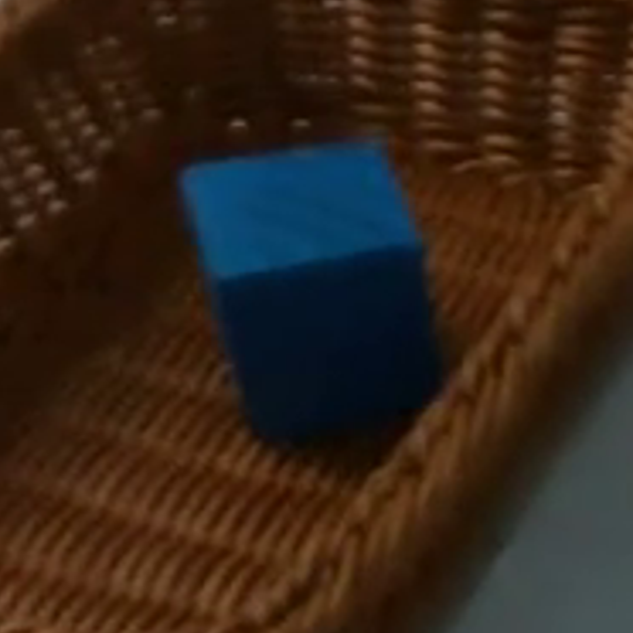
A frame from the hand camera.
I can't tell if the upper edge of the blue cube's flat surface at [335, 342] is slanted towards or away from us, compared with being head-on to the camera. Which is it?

Towards.

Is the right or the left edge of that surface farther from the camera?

Right.

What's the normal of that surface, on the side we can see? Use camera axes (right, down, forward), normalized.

[0.21, 0.58, -0.79]

